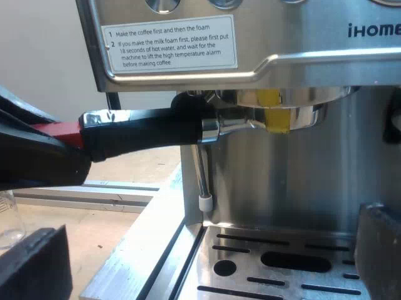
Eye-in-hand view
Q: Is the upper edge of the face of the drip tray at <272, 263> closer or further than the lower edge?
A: Further
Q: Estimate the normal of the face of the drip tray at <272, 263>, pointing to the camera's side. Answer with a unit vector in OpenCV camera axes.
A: x=-0.11, y=-0.90, z=-0.43
